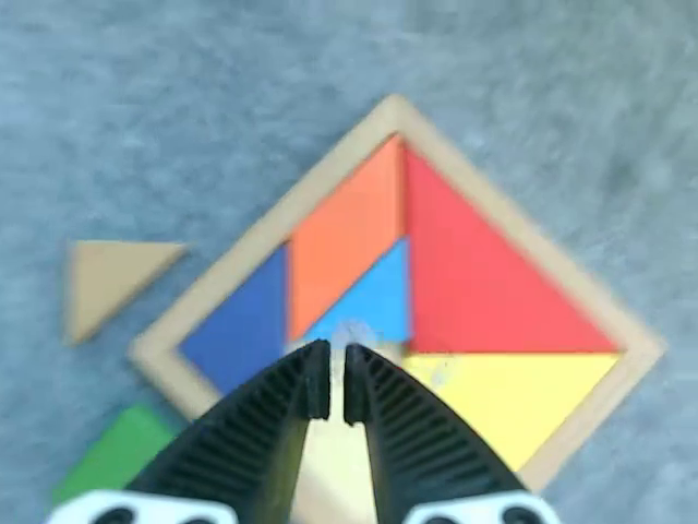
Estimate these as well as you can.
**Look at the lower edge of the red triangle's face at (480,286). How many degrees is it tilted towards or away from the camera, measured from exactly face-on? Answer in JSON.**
{"direction": "towards", "degrees": 3}

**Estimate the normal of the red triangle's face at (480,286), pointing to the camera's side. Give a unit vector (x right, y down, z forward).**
x=0.03, y=-0.10, z=-0.99

